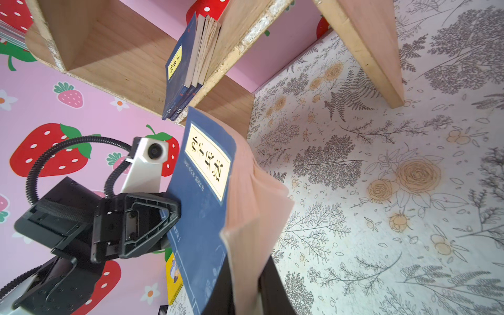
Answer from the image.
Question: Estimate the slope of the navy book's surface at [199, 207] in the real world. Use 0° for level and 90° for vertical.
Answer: 15 degrees

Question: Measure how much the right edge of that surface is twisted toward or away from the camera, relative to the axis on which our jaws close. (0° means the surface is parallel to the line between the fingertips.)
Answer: toward by 49 degrees

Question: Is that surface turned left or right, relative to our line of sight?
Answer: left

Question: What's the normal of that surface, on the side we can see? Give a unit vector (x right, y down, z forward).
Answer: (-0.74, -0.10, -0.67)

